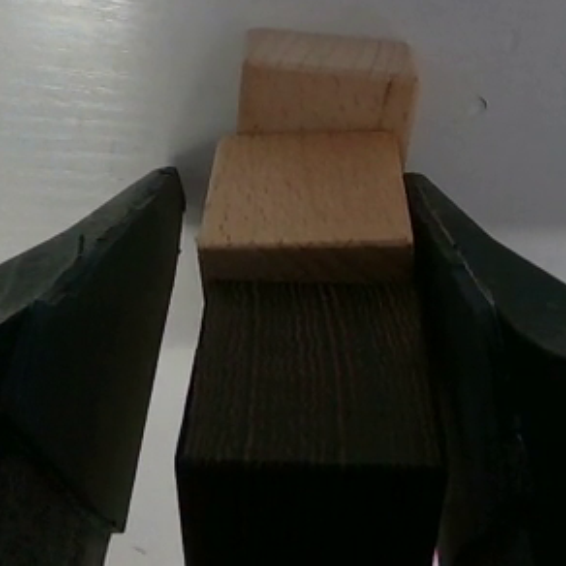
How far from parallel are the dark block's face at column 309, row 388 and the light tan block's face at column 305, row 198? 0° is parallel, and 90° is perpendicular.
2°.

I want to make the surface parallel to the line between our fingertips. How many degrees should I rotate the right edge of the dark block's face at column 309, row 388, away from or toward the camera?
Turn it away from the camera by 1°.

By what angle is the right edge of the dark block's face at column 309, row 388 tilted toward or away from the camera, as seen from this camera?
Toward by 2°.

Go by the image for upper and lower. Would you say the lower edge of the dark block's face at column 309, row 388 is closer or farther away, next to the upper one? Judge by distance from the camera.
Closer.

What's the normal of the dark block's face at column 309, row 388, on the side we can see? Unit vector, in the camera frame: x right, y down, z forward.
[-0.05, -0.75, -0.65]

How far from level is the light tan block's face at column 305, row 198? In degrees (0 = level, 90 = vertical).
89°.

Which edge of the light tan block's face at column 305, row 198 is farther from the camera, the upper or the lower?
Upper.

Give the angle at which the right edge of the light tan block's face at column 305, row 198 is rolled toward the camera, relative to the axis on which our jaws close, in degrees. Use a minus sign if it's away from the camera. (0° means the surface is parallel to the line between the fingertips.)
1

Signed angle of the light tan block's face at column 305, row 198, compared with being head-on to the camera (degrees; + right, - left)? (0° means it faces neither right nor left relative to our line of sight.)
-3

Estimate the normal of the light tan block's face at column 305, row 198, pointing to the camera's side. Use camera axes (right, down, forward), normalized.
[-0.05, -0.73, -0.68]

